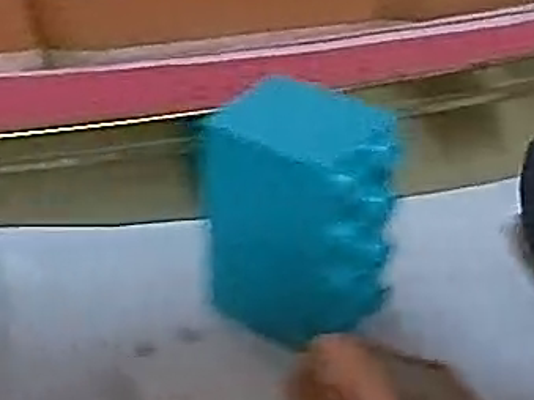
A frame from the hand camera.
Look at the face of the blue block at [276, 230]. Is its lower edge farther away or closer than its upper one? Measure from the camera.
Farther away
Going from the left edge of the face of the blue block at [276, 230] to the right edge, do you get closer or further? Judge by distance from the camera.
Closer
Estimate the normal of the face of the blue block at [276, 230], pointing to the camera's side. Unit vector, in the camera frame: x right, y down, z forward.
x=-0.56, y=0.47, z=-0.69
